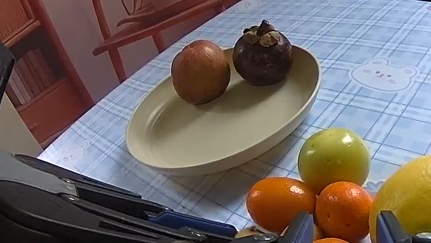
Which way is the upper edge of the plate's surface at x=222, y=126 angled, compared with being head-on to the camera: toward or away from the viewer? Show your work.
Normal (right, down, forward): (-0.35, -0.77, -0.54)
Result: Away
